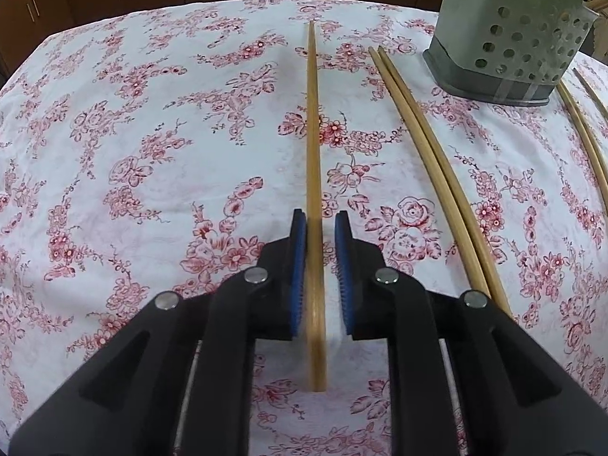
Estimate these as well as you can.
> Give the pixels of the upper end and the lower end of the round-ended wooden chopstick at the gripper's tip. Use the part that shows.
column 312, row 20 and column 317, row 391
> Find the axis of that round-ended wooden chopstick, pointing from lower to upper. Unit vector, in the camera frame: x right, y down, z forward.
[0.01, -0.91, 0.42]
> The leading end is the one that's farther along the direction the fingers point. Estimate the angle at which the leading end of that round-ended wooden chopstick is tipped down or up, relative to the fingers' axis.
up by 35 degrees
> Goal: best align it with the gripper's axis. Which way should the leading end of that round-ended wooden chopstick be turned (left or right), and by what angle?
turn it right by 1 degree
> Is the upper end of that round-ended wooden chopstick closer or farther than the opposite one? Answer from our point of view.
farther
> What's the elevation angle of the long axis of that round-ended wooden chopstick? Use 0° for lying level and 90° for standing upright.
2 degrees
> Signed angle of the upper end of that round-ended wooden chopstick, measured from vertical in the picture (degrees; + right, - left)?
-1
